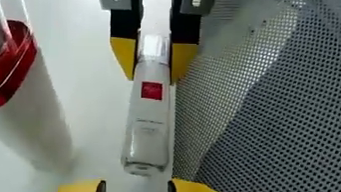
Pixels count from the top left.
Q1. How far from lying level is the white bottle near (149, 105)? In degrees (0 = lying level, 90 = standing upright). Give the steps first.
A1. Ends: upper (153, 35); lower (144, 175)
Axis, lower to upper (right, down, forward): [-0.01, -0.80, 0.60]
Up: [0.23, -0.54, -0.81]
Result: 3 deg

